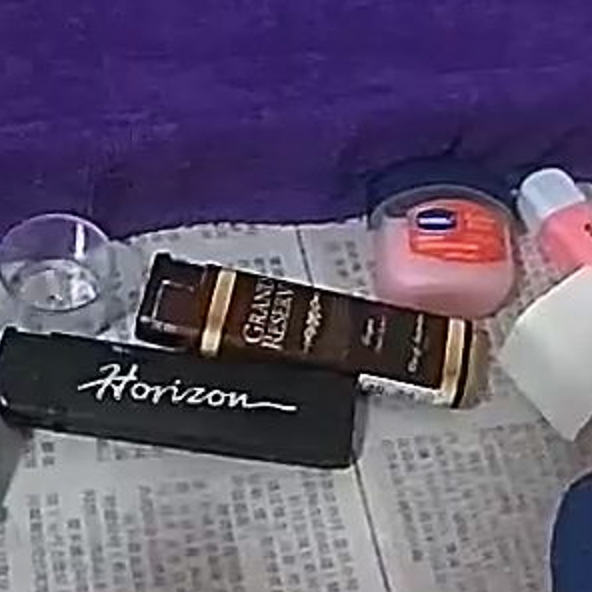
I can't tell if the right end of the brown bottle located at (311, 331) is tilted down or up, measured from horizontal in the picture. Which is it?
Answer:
Down.
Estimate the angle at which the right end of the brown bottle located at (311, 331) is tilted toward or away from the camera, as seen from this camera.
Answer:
Away from the camera by 3 degrees.
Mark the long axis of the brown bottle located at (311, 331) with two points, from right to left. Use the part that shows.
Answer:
(482, 367) and (139, 293)
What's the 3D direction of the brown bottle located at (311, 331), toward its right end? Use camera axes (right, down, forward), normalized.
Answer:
[0.98, 0.22, 0.04]
